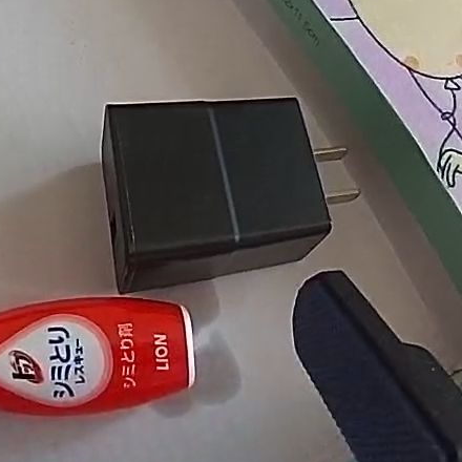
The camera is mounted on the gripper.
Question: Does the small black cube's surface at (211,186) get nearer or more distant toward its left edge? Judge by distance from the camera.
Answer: Nearer.

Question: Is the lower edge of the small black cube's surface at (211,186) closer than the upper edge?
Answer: Yes.

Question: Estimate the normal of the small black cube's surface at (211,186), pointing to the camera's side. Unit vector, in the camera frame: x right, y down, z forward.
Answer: (0.26, -0.33, -0.91)

